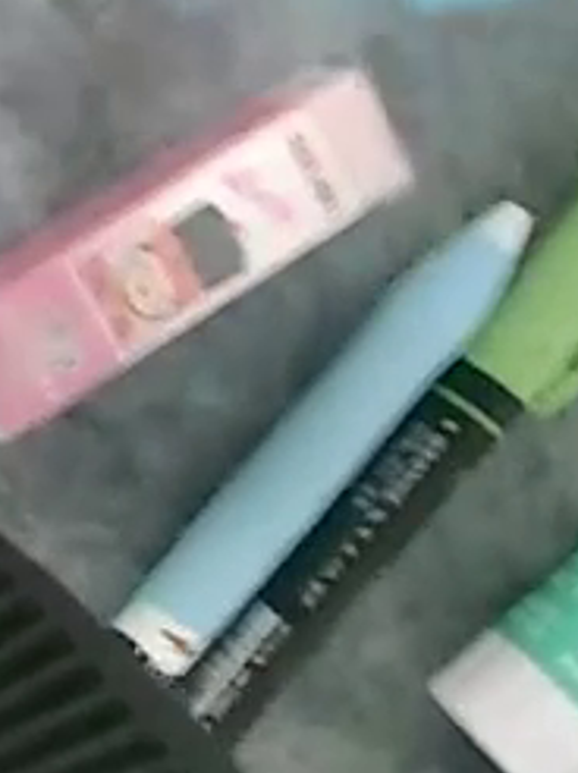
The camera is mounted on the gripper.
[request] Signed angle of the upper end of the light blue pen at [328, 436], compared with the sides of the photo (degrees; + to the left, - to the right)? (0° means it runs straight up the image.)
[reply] -39
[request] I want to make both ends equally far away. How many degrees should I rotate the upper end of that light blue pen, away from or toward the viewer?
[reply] Turn it toward the viewer by 4°.
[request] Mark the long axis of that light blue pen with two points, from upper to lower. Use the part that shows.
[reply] [519, 205] and [146, 657]
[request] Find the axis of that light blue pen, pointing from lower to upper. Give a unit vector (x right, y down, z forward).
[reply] x=0.62, y=-0.78, z=0.08
